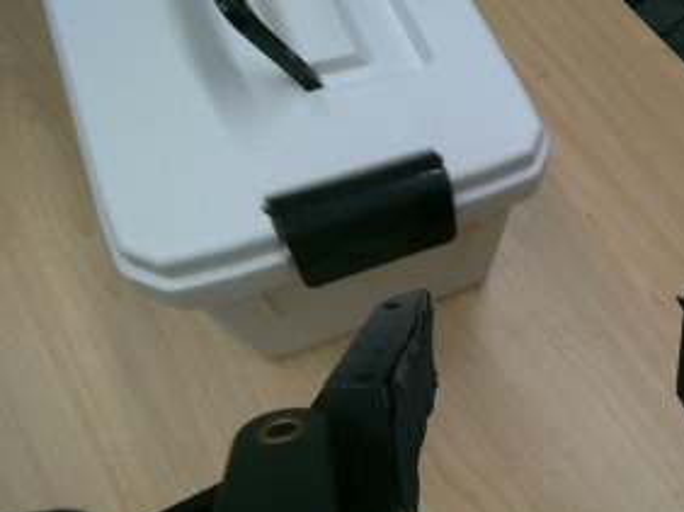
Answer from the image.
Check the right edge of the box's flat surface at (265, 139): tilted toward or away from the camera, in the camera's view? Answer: toward
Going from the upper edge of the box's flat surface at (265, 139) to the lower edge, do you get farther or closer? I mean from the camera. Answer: closer
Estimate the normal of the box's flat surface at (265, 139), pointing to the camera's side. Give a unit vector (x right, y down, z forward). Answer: (-0.15, -0.42, -0.89)
